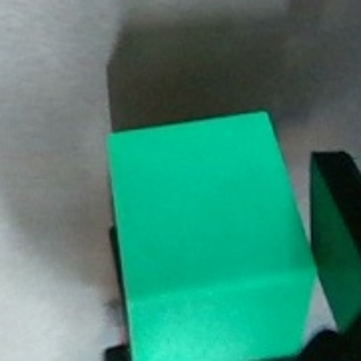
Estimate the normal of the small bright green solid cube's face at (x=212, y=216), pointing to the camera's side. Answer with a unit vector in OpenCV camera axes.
x=0.00, y=-0.55, z=-0.83
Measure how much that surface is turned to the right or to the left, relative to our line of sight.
to the right by 2 degrees
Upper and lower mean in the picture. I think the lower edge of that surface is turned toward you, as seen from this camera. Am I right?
yep
